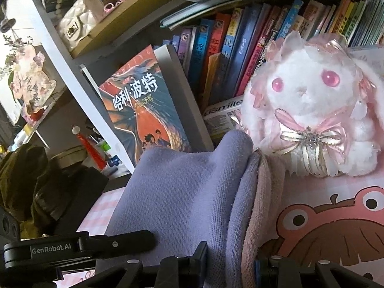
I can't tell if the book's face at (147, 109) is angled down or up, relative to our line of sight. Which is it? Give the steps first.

Normal (right, down, forward): (-0.57, 0.40, -0.72)
Result: Down.

